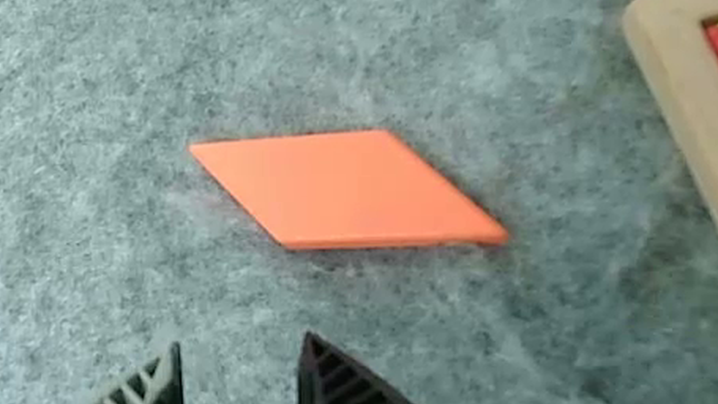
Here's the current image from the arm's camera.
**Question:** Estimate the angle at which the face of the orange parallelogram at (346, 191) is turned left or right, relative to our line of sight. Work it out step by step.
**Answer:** Normal (right, down, forward): [-0.17, -0.22, -0.96]
Result: 11° left.

